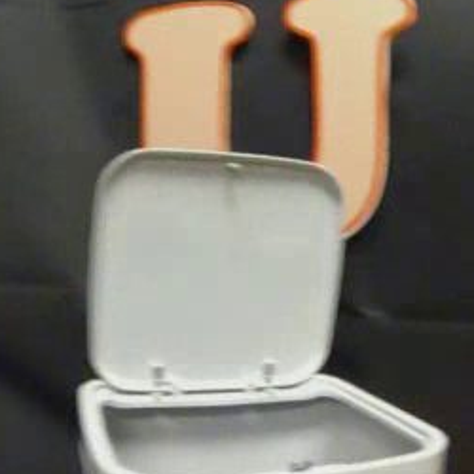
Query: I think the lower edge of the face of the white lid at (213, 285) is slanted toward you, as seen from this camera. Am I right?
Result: no
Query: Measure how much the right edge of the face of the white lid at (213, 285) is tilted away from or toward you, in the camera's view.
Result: away by 13 degrees
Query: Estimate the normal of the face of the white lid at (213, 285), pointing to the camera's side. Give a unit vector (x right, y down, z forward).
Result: (0.27, 0.11, -0.96)
